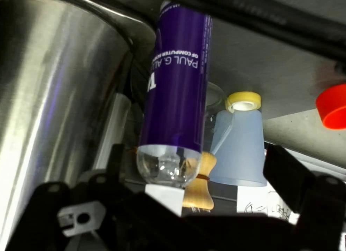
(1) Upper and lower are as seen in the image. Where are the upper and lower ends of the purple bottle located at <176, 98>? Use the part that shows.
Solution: <189, 3> and <164, 186>
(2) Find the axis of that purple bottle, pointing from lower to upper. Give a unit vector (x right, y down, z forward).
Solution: x=0.13, y=-0.95, z=0.28
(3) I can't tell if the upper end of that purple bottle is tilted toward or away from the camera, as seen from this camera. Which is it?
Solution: Away.
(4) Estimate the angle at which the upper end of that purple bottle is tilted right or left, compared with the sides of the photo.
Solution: 8° right.
